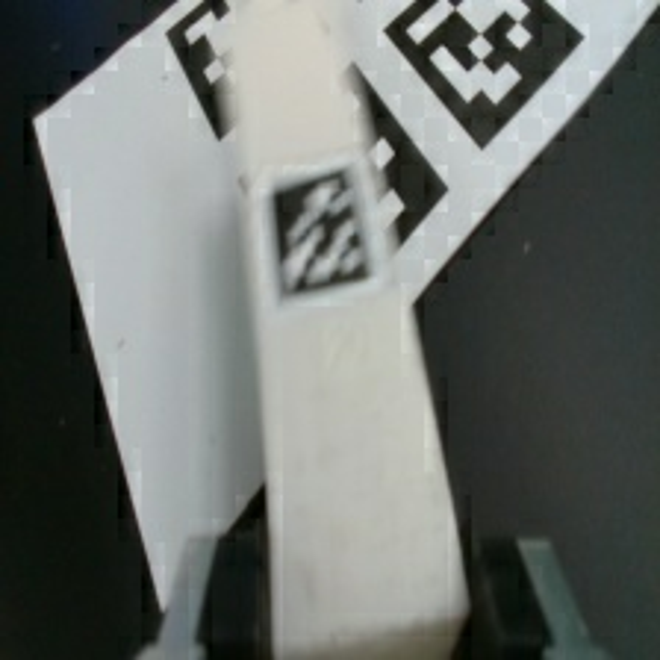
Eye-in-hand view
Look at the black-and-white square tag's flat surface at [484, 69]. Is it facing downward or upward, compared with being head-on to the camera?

Up

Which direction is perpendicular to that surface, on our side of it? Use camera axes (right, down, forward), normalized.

[-0.13, -0.58, -0.81]

